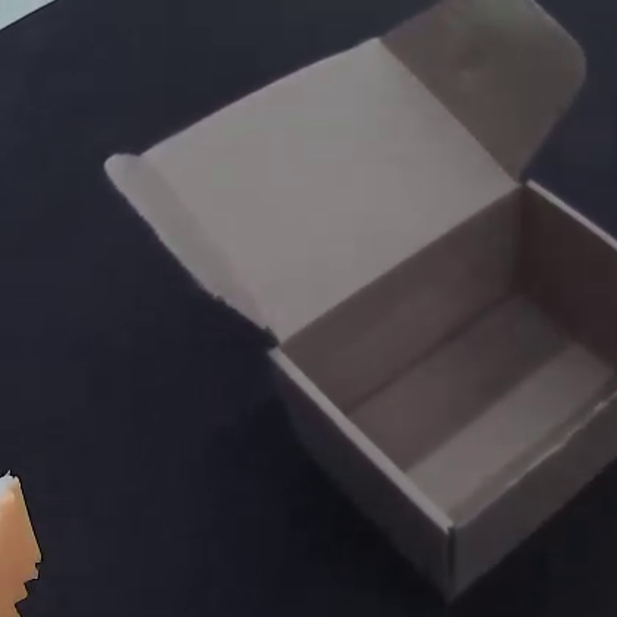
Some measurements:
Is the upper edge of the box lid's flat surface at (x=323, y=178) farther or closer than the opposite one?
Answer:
farther
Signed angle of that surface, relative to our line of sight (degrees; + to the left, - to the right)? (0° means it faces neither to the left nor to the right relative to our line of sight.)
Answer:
-11
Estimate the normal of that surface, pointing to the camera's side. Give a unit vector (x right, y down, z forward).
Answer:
(0.15, -0.38, -0.91)
